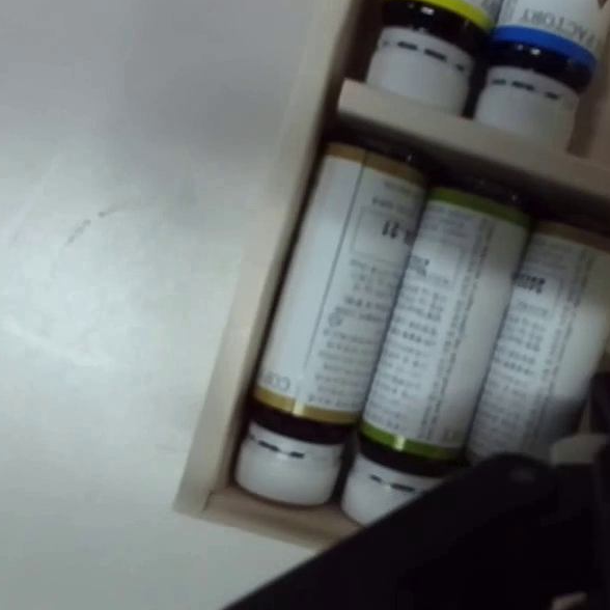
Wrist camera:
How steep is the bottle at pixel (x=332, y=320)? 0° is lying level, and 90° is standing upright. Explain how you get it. Ends: lower (x=279, y=501); upper (x=384, y=141)
Axis, upper to lower (right, down, forward): [-0.27, 0.96, 0.09]
Up: [-0.15, 0.03, -0.99]
Result: 1°
